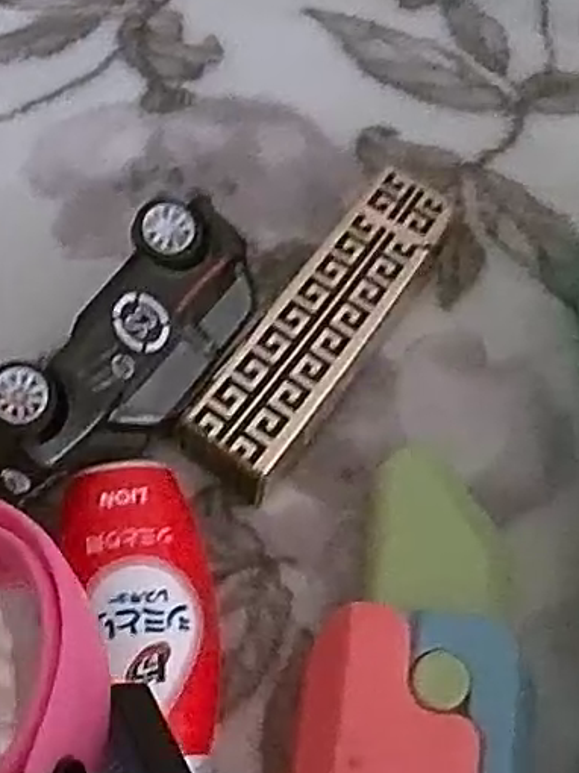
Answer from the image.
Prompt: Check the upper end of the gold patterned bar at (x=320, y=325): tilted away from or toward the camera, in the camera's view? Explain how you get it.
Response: Ends: upper (x=421, y=178); lower (x=212, y=470)
Axis, lower to upper (right, down, forward): x=0.54, y=-0.71, z=0.44
Result: away

